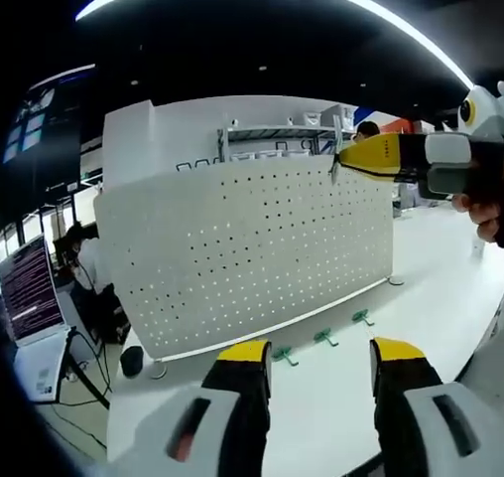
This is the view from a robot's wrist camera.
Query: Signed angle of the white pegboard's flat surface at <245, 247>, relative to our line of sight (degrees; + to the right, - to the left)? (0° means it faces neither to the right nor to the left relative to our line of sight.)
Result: 12
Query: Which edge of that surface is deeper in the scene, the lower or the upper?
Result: the lower edge
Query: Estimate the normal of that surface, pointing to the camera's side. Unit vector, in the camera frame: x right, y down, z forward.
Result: [0.24, 0.17, -0.96]
